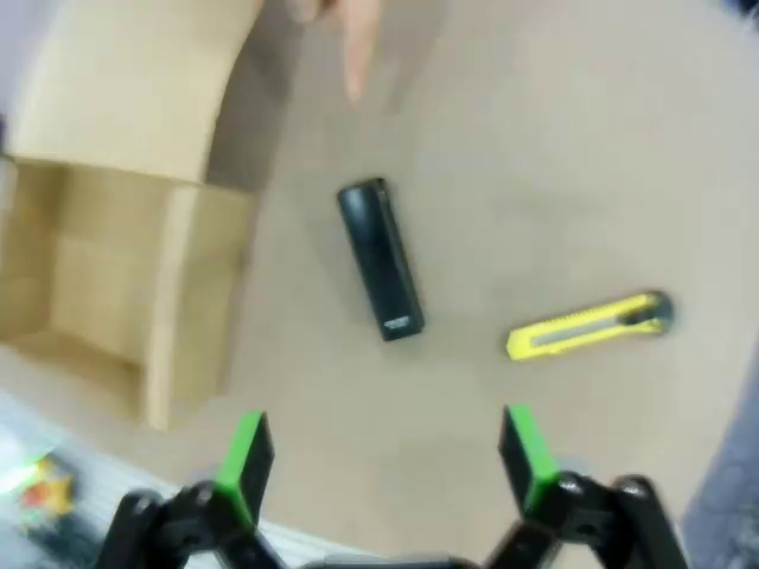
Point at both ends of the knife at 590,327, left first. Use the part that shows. 505,347 and 674,306
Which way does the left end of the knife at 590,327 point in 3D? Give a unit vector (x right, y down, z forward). [-0.97, 0.21, 0.16]
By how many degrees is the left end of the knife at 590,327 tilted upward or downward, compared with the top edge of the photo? 14° down.
